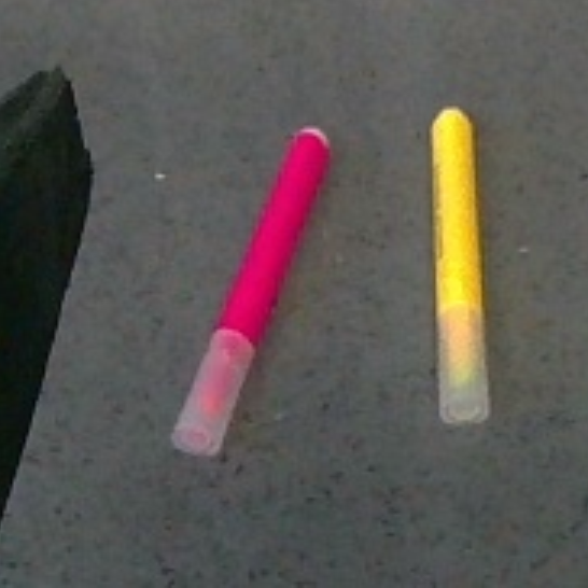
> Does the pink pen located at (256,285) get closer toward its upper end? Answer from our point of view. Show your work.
Ends: upper (317,130); lower (191,453)
Axis, lower to upper (right, down, forward): x=0.27, y=-0.76, z=0.58
Result: No.
